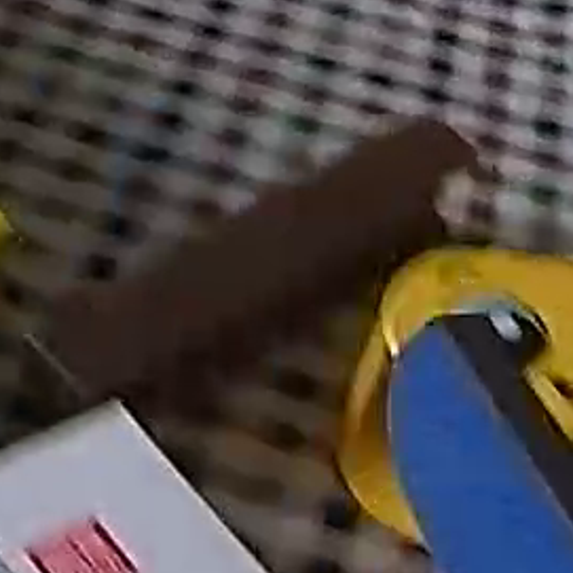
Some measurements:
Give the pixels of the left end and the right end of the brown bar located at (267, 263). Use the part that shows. (56, 370) and (473, 149)
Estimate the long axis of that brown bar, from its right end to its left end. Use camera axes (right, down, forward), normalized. x=-0.69, y=0.37, z=-0.62
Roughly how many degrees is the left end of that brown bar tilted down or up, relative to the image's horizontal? Down by 28°.
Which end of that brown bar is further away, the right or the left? Right.
